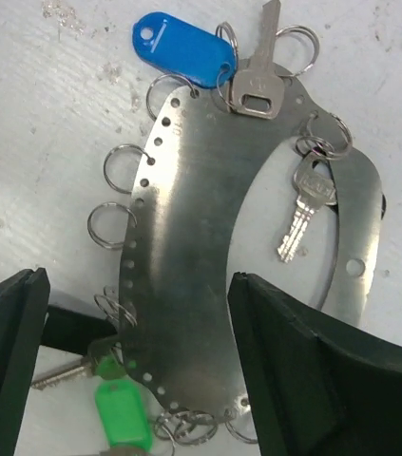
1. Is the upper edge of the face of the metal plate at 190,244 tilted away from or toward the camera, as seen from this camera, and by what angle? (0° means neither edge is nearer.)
Toward by 7 deg
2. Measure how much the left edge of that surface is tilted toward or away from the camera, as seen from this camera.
Toward by 7 deg
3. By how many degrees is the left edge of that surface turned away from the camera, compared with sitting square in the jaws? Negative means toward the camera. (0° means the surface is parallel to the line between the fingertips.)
-1
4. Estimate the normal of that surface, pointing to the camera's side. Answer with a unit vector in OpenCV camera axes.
[0.15, 0.08, -0.99]
